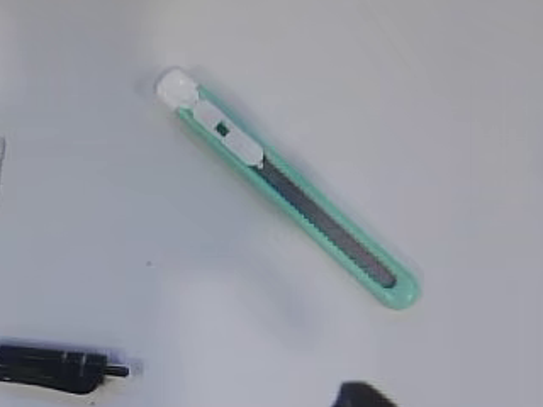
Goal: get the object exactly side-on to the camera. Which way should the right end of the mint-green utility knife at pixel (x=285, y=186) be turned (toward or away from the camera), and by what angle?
turn it toward the camera by 1°
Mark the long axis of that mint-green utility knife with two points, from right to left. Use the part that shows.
(x=412, y=302) and (x=163, y=75)
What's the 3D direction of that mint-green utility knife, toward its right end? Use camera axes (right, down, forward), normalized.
(0.73, 0.68, 0.01)
